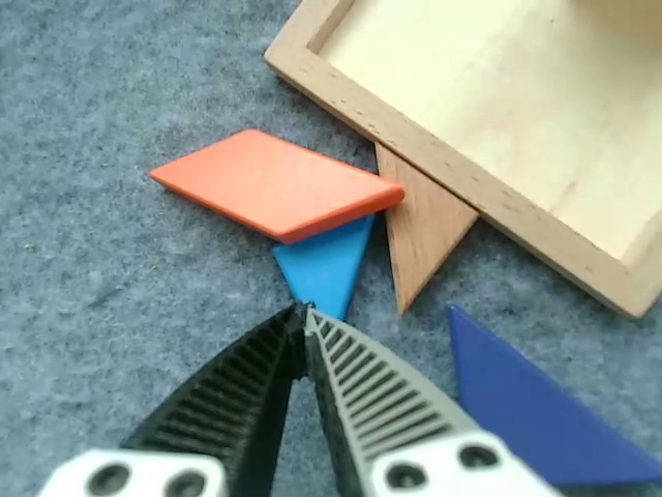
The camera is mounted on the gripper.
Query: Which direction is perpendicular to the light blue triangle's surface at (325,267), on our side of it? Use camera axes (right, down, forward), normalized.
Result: [-0.17, -0.10, -0.98]
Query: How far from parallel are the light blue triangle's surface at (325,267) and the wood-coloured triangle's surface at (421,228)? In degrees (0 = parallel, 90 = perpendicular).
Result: 1 degree.
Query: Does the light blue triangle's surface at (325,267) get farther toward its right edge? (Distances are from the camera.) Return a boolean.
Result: False
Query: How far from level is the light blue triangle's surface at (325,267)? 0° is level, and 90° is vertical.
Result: 3 degrees.
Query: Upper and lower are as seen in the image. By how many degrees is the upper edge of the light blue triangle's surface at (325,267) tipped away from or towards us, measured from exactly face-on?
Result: Away from us by 3 degrees.
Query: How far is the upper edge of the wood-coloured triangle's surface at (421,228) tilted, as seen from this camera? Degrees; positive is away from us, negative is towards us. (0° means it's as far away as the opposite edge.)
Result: 7
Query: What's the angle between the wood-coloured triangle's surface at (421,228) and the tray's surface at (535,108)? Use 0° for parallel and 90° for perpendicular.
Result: 1 degree.
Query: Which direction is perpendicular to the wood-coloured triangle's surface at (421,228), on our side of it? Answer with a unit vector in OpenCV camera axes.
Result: [-0.16, -0.08, -0.98]
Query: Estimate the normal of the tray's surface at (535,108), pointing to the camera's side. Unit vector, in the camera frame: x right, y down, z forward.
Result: [-0.14, -0.07, -0.99]
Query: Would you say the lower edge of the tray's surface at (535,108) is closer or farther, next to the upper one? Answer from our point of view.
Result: Closer.
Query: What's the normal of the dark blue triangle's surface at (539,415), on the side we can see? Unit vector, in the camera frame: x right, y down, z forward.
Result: [-0.17, -0.13, -0.98]
